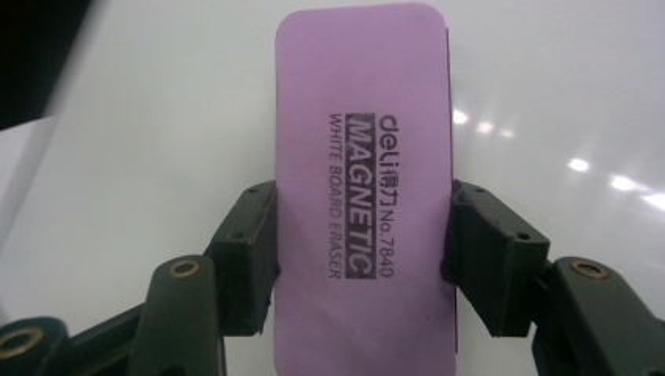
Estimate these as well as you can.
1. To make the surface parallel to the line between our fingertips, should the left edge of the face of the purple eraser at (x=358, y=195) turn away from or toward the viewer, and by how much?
Turn it toward the viewer by 5 deg.
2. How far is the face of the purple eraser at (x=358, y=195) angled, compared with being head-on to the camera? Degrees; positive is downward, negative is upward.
2
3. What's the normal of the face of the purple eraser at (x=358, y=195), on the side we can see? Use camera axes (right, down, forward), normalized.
(-0.08, 0.02, -1.00)
